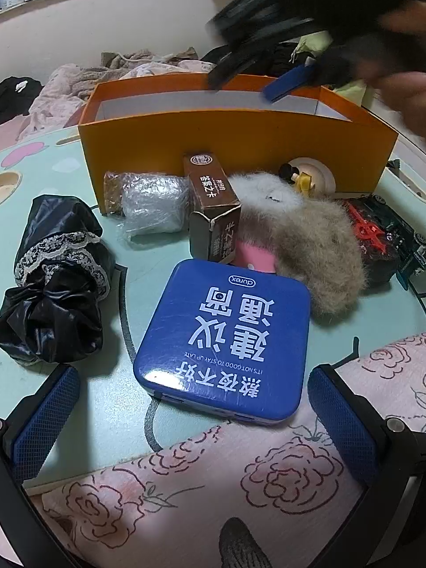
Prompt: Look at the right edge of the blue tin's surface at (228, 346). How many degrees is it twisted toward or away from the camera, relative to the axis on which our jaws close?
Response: Toward by 4 deg.

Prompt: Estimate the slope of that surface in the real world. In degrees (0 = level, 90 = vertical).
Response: 3 deg.

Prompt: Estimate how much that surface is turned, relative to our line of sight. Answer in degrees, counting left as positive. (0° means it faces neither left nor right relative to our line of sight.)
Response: -4

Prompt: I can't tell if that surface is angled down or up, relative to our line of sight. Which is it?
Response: Up.

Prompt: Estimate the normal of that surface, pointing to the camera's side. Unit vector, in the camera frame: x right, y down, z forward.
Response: (0.01, -0.59, -0.81)

